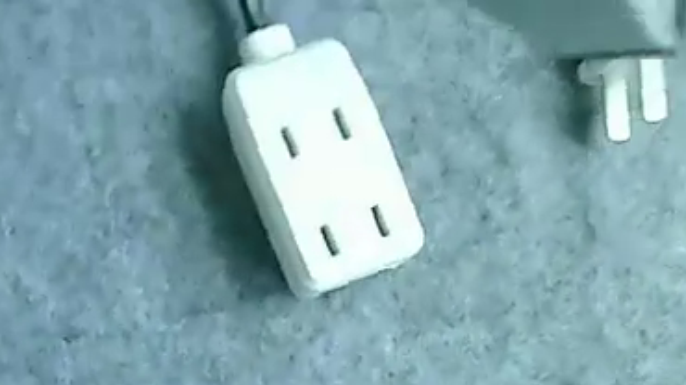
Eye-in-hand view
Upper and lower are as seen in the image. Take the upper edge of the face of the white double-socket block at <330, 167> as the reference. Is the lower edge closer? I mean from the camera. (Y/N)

Y

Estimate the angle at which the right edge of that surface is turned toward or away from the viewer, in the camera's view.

14 deg away

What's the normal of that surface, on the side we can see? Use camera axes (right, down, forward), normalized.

(0.24, -0.22, -0.95)

